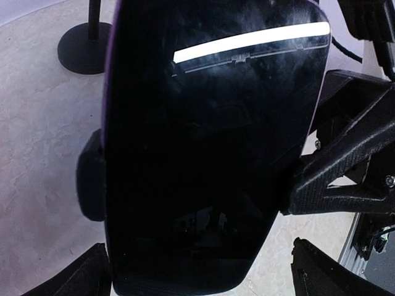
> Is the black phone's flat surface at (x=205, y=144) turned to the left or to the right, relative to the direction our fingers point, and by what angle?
To the right by 12°
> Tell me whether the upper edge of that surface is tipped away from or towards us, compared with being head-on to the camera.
Towards us
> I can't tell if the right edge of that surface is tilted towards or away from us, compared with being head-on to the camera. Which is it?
Away from us
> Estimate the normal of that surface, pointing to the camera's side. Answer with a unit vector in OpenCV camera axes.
[0.20, 0.39, -0.90]
